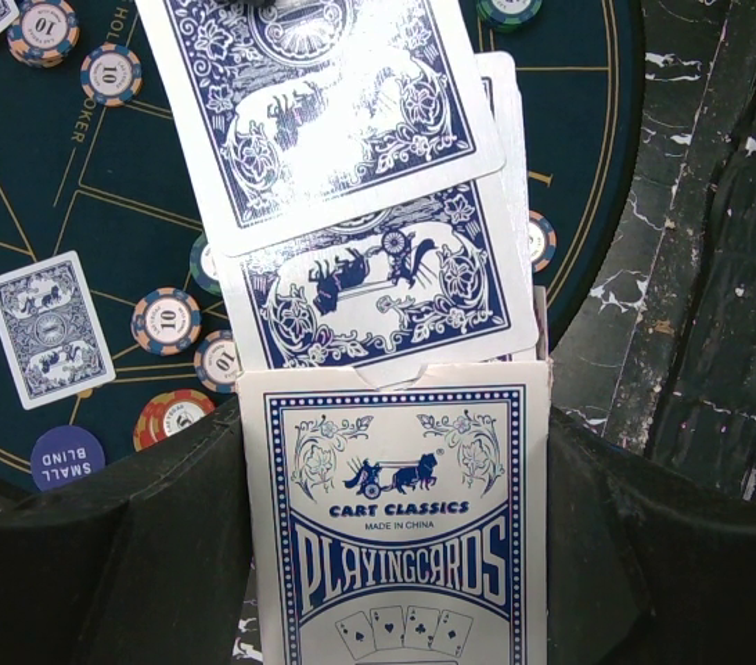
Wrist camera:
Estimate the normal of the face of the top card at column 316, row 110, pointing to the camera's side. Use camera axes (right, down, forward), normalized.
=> [-0.08, 0.03, -1.00]
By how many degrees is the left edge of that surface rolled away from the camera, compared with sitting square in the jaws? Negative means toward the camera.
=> 2
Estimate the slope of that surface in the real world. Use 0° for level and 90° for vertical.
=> 5 degrees.
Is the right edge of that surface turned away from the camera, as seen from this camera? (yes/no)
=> No.
